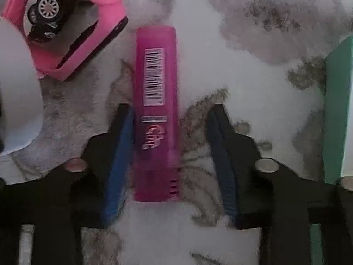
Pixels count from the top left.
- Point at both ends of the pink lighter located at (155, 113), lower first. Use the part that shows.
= (157, 201) and (155, 25)
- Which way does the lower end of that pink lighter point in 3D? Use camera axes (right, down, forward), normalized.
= x=0.02, y=1.00, z=-0.05
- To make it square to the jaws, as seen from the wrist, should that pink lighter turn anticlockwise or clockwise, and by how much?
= Turn it 1° clockwise.
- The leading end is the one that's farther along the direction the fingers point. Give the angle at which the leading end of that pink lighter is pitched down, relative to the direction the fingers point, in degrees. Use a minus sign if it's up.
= -53
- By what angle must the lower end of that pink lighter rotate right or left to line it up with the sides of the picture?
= Turn it 1° left.
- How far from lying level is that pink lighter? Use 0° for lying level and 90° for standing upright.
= 1°.
